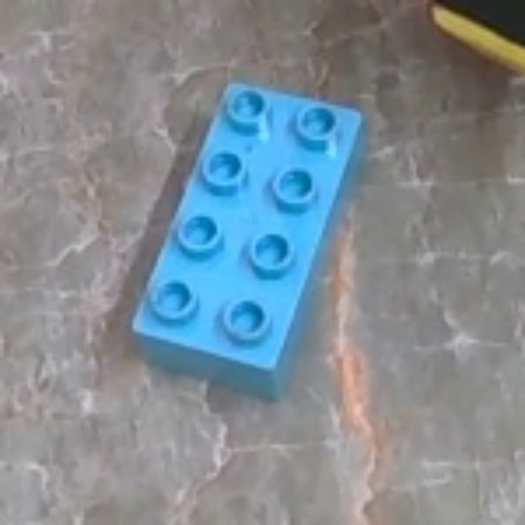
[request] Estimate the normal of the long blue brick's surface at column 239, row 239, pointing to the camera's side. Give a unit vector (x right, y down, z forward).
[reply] [-0.09, -0.44, -0.89]
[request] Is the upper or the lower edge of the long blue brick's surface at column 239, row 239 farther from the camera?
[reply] the upper edge
